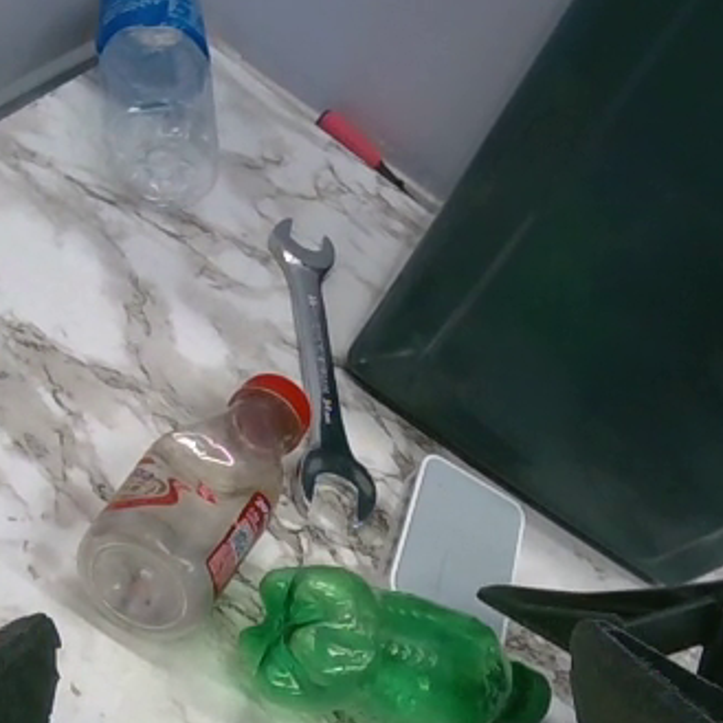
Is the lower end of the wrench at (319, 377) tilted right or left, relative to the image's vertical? Right.
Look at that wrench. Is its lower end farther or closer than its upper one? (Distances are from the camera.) Closer.
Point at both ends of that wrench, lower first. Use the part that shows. (341, 529) and (296, 217)
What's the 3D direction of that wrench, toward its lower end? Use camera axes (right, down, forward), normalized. [0.14, 0.75, -0.65]
